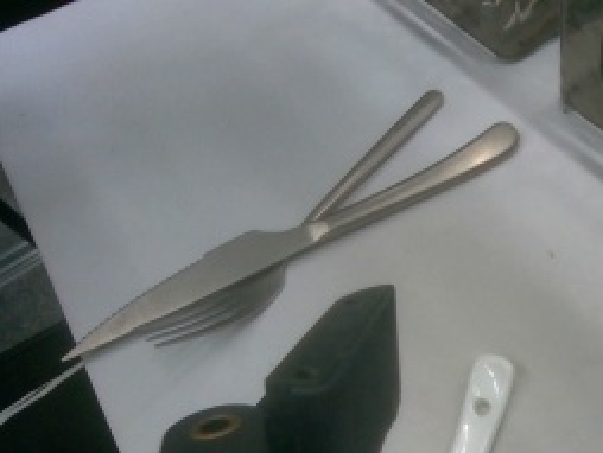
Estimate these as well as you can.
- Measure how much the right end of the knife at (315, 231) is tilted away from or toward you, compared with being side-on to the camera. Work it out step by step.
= Ends: right (521, 143); left (55, 345)
Axis, left to right (right, down, forward): (0.90, -0.42, -0.12)
Result: 7° toward me
